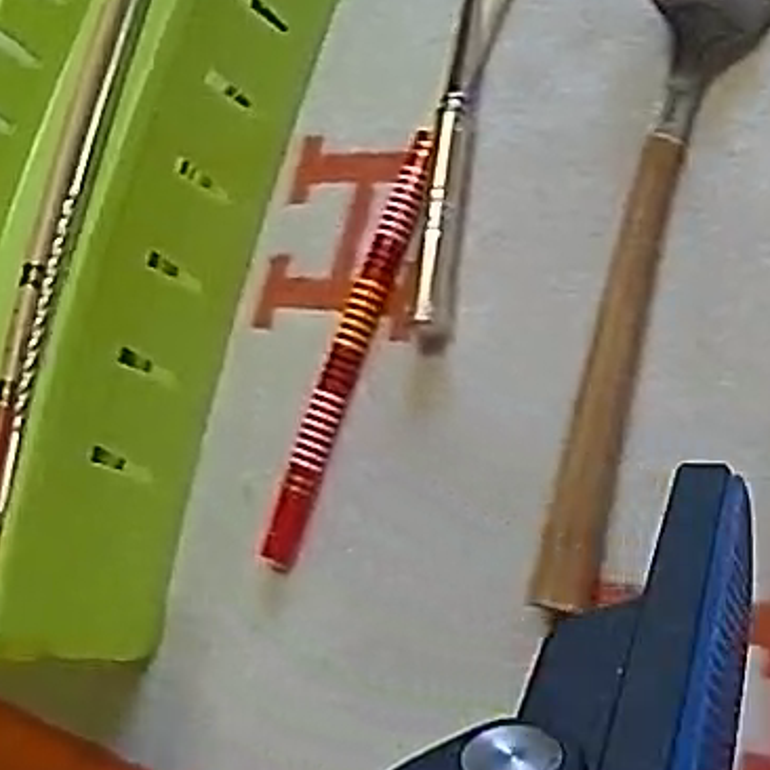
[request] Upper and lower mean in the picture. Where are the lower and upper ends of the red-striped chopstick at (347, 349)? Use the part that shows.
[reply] (271, 570) and (432, 131)
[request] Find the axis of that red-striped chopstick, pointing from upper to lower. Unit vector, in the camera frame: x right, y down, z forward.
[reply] (-0.35, 0.93, -0.06)
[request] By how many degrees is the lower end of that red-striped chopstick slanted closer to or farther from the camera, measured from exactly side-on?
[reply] closer by 4 deg
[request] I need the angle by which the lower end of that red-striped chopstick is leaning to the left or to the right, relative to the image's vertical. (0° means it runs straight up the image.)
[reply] left by 20 deg
